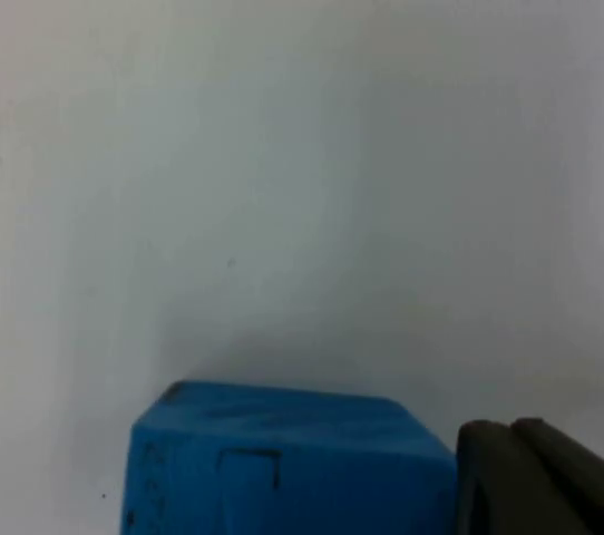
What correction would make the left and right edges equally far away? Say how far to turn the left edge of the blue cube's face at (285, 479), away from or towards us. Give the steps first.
Normal (right, down, forward): (0.02, -0.14, -0.99)
Result: 0°

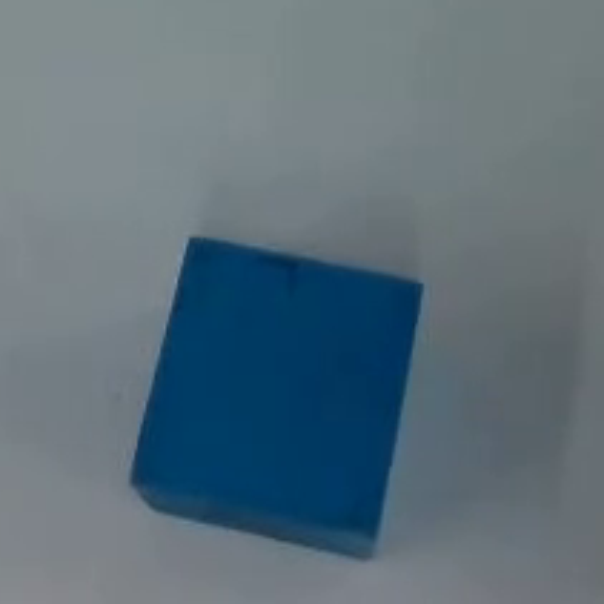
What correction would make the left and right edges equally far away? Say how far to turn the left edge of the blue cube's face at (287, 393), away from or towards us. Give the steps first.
Normal (right, down, forward): (-0.02, -0.23, -0.97)
Result: Turn it 1° towards us

